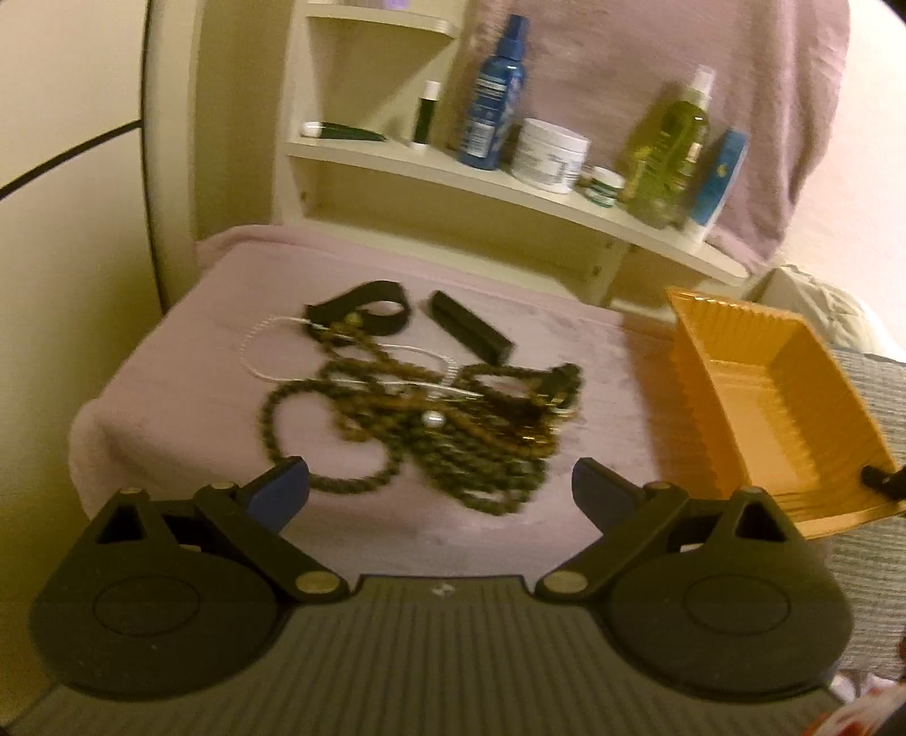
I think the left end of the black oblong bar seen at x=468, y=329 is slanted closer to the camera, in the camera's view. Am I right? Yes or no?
no
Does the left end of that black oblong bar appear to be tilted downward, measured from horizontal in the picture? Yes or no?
no
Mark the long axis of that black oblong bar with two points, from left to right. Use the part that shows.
x=429, y=297 and x=508, y=361
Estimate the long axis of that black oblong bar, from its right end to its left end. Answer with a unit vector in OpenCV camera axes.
[-0.70, -0.61, 0.38]
